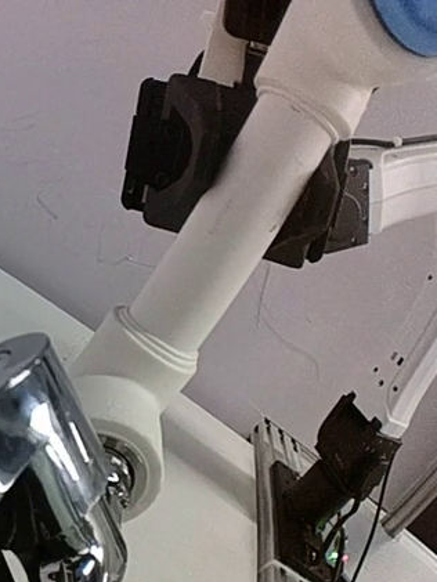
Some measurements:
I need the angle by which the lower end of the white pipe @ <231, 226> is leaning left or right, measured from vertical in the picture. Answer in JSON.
{"direction": "left", "degrees": 32}
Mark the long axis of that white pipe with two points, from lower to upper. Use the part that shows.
<156, 339> and <298, 107>
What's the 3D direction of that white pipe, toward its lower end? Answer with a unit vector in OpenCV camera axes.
(-0.57, 0.81, 0.11)
